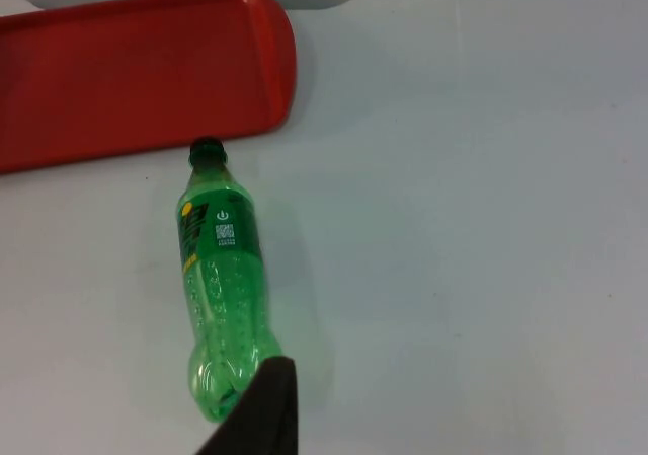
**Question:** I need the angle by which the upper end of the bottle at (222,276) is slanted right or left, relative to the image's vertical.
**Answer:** left by 6°

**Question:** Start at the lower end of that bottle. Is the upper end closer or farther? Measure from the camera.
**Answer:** farther

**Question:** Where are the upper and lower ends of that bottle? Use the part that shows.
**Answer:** (208,138) and (236,419)

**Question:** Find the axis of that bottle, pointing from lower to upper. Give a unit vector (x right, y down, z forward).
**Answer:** (-0.18, -0.80, 0.58)

